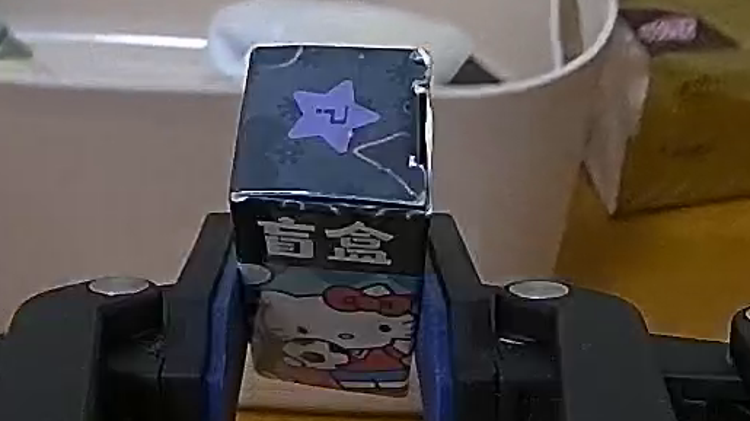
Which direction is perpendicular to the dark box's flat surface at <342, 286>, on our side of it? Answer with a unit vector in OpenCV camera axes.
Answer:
(-0.03, 0.76, -0.65)
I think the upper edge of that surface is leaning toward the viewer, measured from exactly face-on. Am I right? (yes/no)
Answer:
Yes
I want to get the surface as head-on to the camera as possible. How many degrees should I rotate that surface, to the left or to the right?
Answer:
Turn it to the right by 5°
